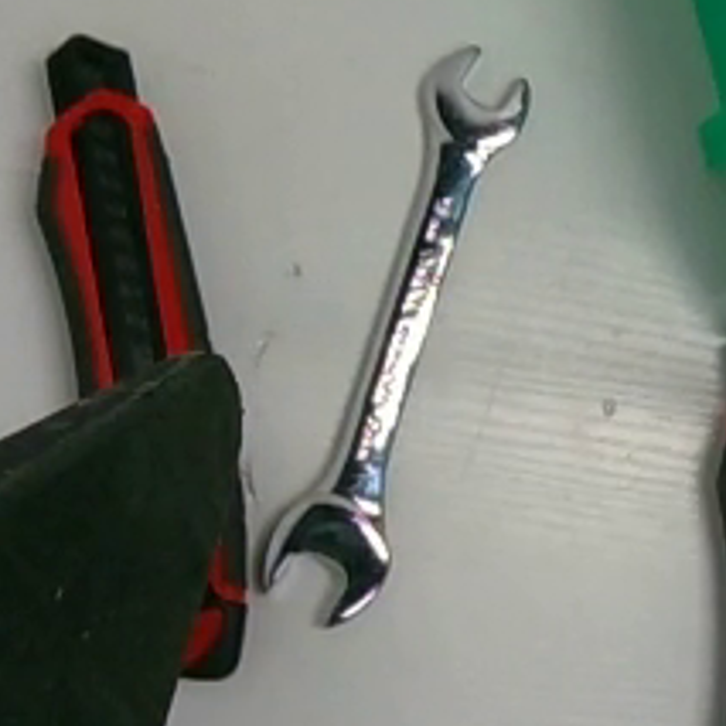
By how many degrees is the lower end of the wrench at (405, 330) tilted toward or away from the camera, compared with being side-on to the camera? toward by 7 degrees
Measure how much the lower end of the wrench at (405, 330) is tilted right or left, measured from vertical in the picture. left by 18 degrees
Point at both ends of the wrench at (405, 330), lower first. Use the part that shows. (313, 621) and (492, 53)
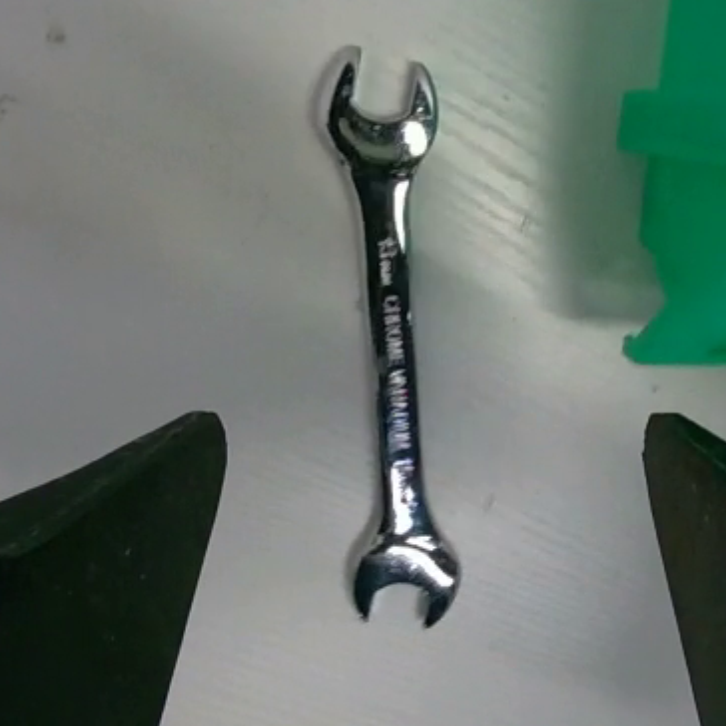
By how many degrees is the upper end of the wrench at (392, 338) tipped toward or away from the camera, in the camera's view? toward by 17 degrees
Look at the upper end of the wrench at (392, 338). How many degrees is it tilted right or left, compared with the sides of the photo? left by 4 degrees
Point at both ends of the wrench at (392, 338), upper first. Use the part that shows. (374, 47) and (411, 627)
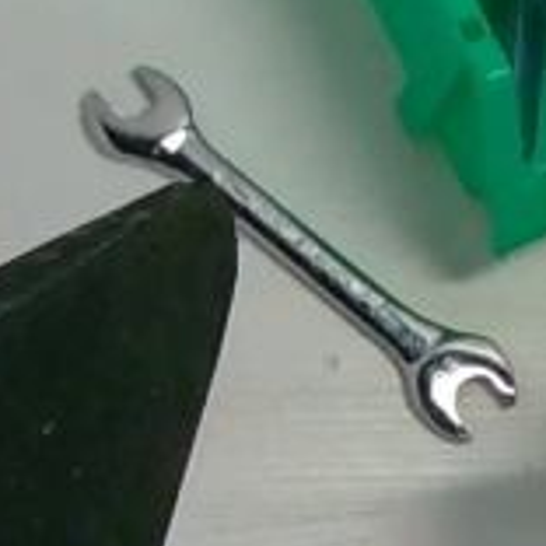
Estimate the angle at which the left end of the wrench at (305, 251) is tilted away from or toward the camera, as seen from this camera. away by 4 degrees
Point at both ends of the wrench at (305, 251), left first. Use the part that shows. (103, 77) and (501, 418)
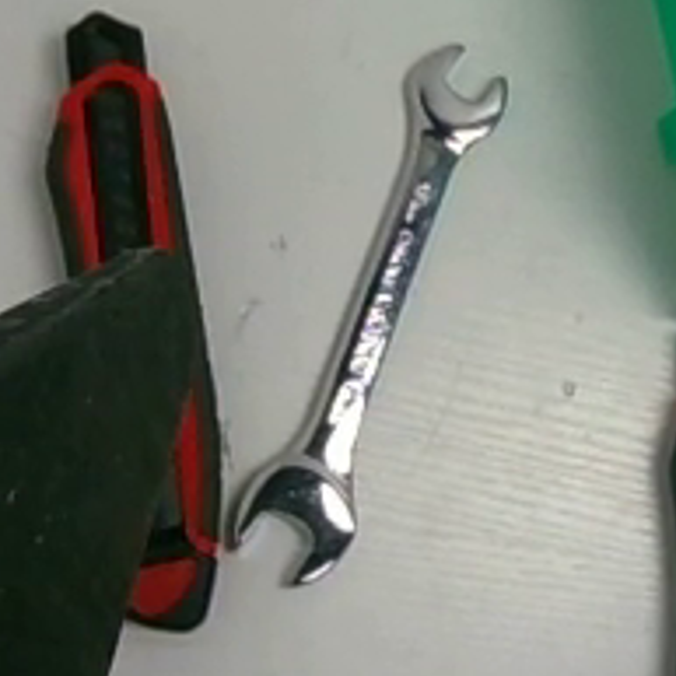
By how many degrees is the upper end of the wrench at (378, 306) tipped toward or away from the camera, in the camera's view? away by 11 degrees
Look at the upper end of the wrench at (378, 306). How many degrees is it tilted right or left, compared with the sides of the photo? right by 20 degrees
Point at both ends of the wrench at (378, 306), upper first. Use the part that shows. (469, 50) and (280, 579)
